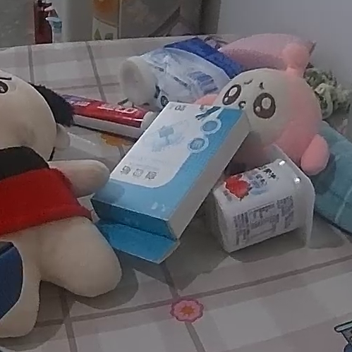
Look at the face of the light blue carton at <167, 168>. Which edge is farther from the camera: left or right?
left
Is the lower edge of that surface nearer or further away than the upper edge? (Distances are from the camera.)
nearer
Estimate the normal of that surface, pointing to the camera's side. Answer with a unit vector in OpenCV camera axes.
x=-0.30, y=-0.64, z=-0.71
